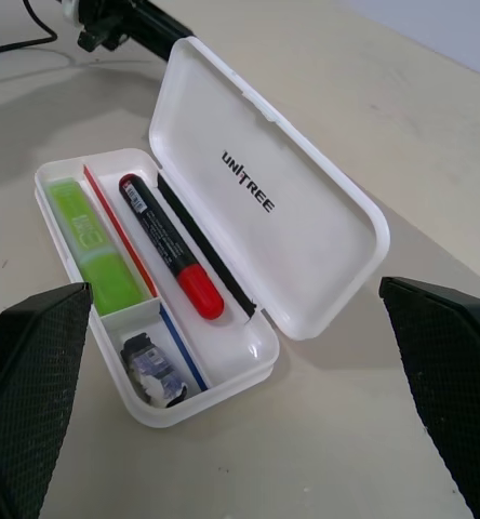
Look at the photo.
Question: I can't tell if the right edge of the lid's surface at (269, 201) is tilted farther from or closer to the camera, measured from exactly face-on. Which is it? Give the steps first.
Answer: Normal (right, down, forward): (-0.78, 0.16, -0.61)
Result: closer to the camera

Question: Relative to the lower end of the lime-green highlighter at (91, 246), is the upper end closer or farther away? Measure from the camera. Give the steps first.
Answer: Ends: upper (56, 180); lower (124, 309)
Axis, lower to upper (right, down, forward): (-0.54, -0.67, 0.51)
Result: farther away

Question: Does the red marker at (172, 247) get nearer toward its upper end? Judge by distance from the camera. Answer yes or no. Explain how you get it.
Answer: Ends: upper (123, 176); lower (219, 316)
Axis, lower to upper (right, down, forward): (-0.54, -0.70, 0.47)
Result: no

